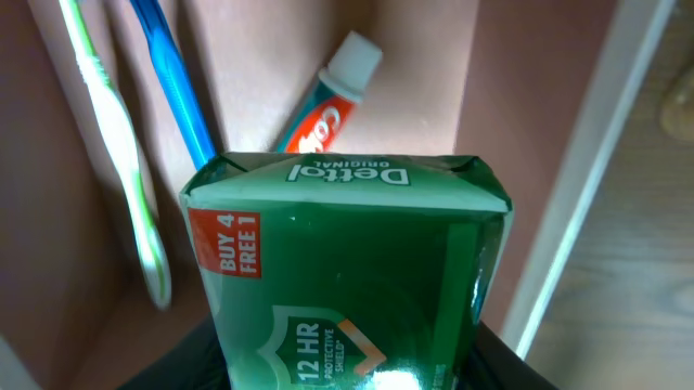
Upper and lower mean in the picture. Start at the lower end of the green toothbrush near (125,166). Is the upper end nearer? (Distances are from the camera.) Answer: yes
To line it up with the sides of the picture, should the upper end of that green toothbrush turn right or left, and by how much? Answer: turn it right by 17 degrees
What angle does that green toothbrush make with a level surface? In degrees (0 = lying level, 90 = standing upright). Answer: 1 degree
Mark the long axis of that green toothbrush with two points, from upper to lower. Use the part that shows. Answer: (74,0) and (168,306)
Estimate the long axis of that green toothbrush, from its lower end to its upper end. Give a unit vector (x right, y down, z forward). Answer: (0.03, -0.87, -0.49)
